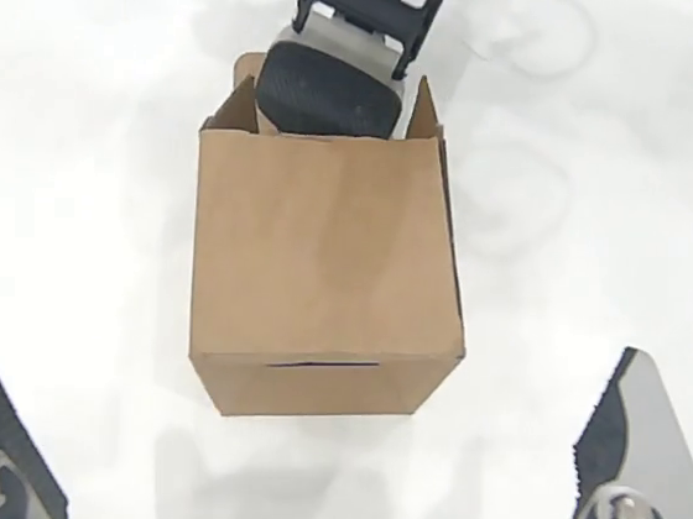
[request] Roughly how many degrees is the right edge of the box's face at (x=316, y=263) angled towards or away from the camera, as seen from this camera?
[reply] 3° away from the camera.
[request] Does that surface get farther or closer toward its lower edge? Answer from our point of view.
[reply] Closer.
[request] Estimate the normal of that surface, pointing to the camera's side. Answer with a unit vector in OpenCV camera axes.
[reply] (0.10, -0.44, -0.89)
